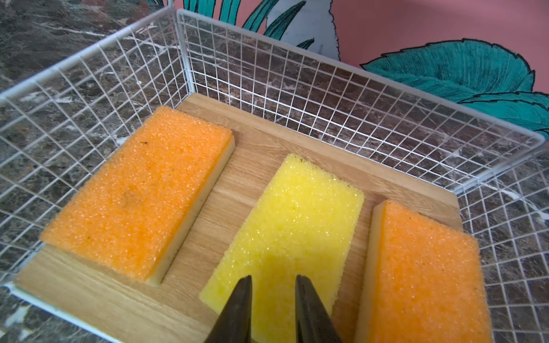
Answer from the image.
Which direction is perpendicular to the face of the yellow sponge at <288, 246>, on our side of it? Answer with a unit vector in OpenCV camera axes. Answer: [0.15, -0.54, -0.83]
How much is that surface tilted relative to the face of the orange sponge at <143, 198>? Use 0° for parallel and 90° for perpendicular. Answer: 1°
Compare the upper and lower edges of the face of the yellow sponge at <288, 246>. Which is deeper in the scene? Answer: the upper edge
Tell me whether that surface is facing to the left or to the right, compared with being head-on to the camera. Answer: to the right
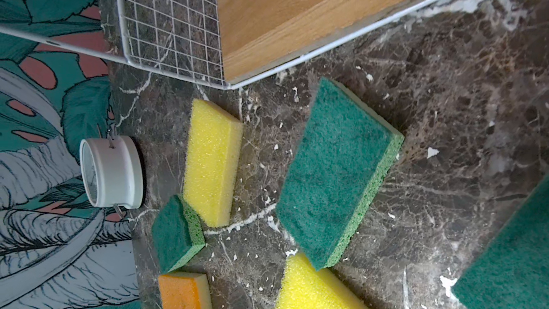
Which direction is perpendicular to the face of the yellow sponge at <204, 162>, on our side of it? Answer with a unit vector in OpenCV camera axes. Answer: [-0.79, -0.02, -0.61]
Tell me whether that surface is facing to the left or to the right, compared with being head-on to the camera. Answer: to the left
